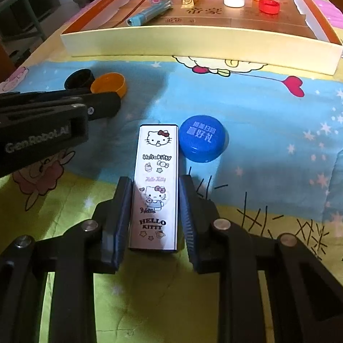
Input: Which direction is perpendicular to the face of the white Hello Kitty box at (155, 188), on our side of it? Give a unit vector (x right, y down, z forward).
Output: [0.00, -0.40, -0.92]
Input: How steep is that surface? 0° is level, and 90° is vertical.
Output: 8°
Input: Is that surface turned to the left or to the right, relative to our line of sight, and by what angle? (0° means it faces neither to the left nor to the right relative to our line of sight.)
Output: To the left by 4°
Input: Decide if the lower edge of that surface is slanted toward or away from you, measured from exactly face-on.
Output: Toward me
